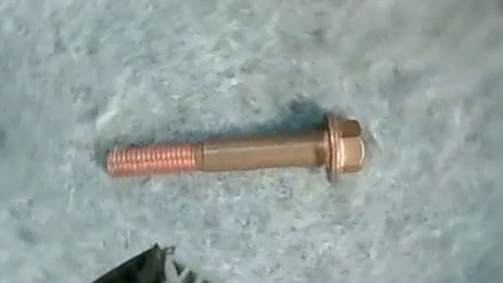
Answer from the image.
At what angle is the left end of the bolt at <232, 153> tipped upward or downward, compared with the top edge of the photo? downward by 4 degrees
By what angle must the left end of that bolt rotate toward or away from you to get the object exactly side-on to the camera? turn it toward me by 3 degrees
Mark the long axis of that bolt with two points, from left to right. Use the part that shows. <104, 162> and <365, 144>
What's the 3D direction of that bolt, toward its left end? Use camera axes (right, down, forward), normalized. [-1.00, 0.07, 0.01]
